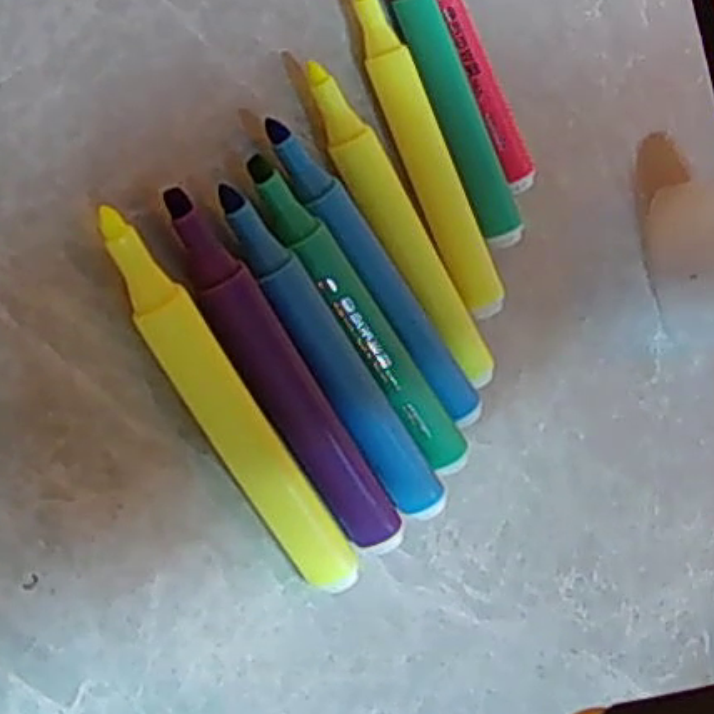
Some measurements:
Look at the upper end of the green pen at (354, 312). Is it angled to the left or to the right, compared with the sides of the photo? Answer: Left
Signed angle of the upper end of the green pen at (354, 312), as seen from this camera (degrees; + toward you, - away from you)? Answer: 28
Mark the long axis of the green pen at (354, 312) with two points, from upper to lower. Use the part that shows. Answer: (251, 158) and (460, 465)
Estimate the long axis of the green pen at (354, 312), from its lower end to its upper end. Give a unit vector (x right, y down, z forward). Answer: x=-0.50, y=-0.72, z=-0.48
